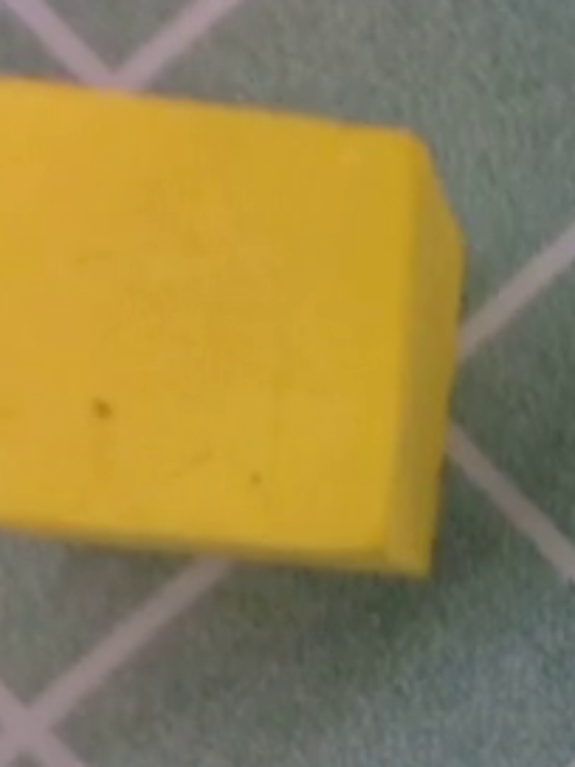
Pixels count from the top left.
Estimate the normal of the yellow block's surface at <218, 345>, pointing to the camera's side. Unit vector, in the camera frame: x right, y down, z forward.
x=-0.21, y=-0.19, z=-0.96
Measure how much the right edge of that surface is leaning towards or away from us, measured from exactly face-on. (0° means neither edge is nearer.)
14° towards
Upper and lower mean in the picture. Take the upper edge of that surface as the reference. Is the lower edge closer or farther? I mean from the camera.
Closer
